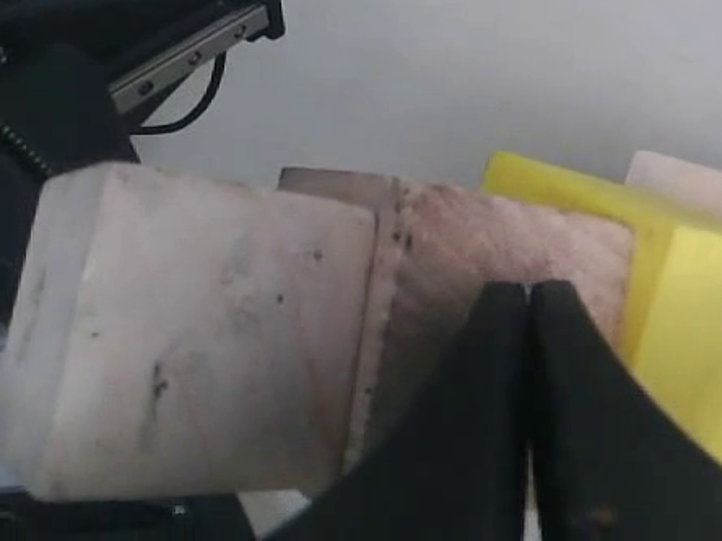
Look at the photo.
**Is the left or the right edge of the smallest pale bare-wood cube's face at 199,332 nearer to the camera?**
Left

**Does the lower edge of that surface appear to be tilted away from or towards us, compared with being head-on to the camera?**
Away

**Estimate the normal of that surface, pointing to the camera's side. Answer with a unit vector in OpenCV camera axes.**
(0.39, 0.21, -0.89)

